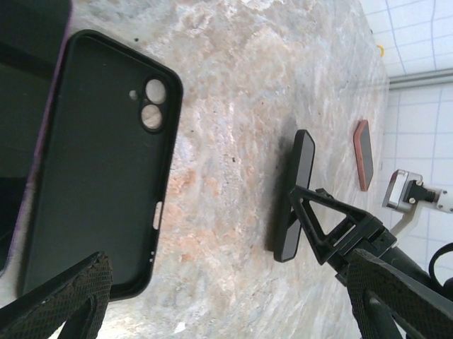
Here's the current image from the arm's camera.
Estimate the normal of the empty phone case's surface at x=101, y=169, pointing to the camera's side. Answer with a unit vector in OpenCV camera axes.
[0.78, 0.06, -0.62]

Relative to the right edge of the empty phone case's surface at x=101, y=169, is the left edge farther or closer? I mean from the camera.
Closer.

